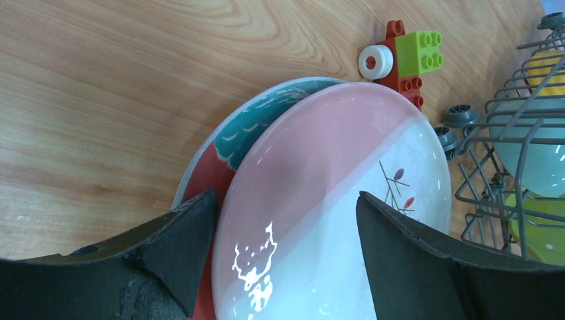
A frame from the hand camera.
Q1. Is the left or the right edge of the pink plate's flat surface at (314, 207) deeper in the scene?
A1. Right

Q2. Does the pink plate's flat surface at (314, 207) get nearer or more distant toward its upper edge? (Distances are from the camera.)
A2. Nearer

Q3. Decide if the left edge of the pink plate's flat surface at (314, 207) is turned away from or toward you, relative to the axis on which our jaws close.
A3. Toward

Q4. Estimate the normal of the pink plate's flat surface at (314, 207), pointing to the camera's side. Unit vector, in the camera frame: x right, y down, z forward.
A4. [0.53, 0.10, -0.84]

